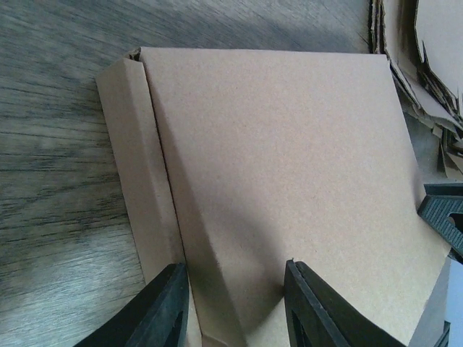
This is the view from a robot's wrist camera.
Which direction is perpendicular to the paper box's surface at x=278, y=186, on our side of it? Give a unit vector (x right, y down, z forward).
(0.60, -0.20, -0.78)
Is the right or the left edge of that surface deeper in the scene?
right
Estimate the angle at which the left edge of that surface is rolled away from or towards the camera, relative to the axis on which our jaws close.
38° towards
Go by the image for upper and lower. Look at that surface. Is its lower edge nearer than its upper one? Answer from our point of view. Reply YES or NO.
YES
